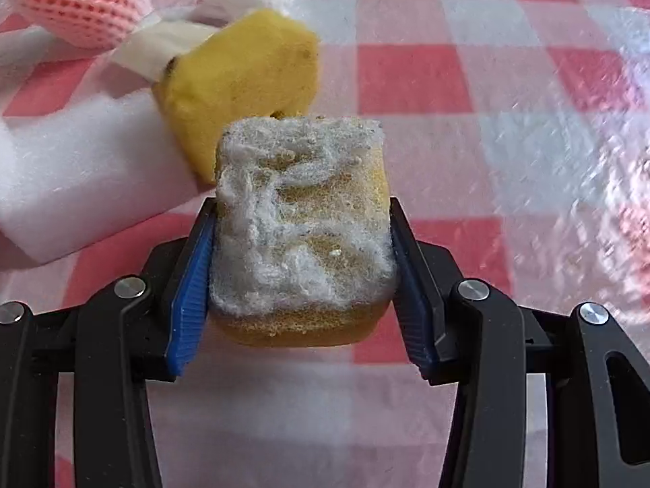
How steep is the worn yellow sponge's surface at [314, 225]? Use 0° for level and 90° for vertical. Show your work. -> Normal (right, down, forward): (0.01, -0.34, -0.94)
Up: (-0.06, -0.45, -0.89)
Result: 8°
